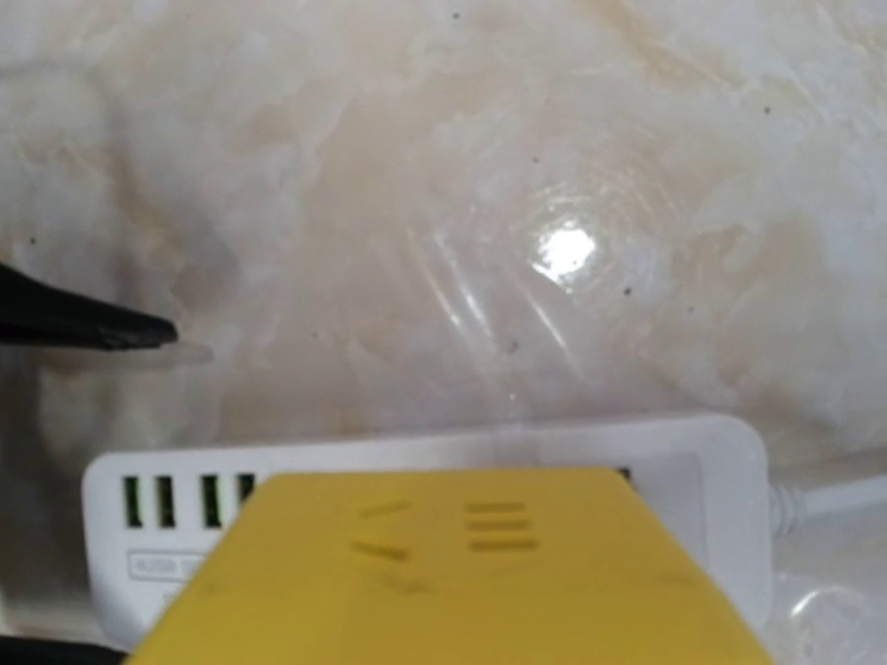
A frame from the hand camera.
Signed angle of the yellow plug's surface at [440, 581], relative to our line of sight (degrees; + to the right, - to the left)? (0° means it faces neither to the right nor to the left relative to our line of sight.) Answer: 0
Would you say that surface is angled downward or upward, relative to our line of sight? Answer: Up.
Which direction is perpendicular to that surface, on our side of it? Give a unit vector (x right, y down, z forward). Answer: (0.00, -0.99, -0.11)
